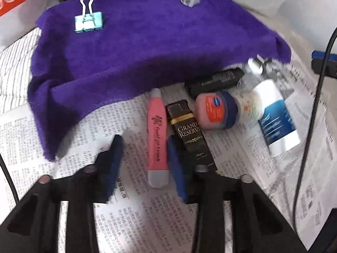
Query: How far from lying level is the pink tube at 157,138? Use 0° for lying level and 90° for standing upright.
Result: 2°
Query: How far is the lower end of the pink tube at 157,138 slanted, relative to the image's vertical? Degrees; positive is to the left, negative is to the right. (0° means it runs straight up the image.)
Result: -1
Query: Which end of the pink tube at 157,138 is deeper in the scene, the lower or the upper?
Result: The upper end
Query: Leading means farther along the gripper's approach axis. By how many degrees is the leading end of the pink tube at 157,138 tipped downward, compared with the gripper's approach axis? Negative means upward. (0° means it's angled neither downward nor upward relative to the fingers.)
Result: -44
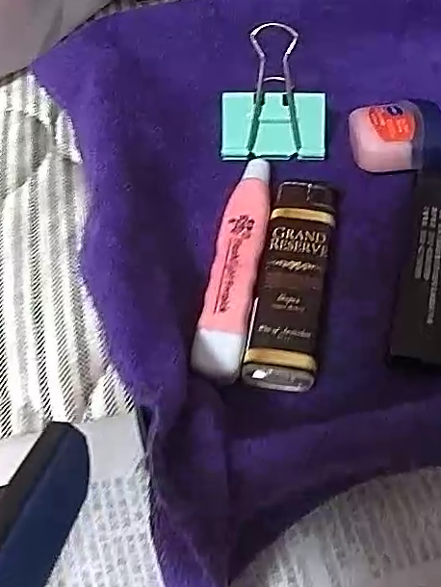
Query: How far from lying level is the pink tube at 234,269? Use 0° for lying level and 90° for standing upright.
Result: 0°
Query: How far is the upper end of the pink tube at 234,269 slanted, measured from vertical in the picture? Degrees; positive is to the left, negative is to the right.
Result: -12
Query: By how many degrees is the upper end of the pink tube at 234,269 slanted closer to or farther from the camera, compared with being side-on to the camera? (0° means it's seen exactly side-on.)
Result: Farther from the camera by 33°
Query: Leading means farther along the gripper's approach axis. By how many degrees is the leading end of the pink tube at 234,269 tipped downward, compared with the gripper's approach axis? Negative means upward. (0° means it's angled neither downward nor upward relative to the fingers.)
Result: -42
